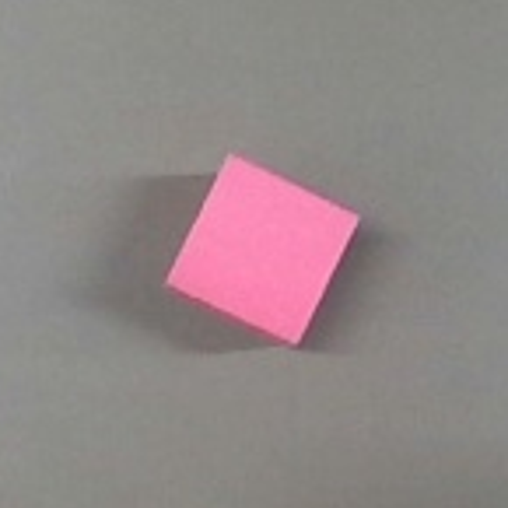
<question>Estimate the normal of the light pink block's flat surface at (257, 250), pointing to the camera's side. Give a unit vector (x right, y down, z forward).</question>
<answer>x=0.10, y=-0.06, z=-0.99</answer>
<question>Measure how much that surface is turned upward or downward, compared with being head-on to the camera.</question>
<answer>4° upward</answer>
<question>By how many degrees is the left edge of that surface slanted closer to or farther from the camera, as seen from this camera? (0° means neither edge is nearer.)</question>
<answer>6° closer to the camera</answer>
